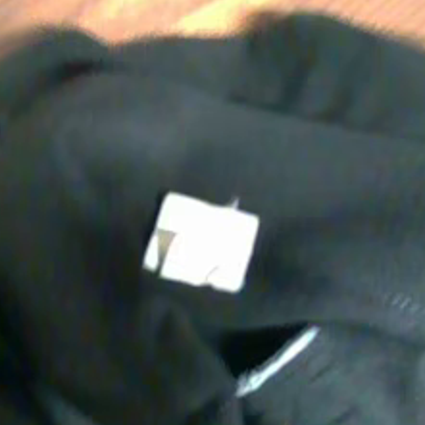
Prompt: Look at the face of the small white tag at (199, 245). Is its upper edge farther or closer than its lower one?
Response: farther

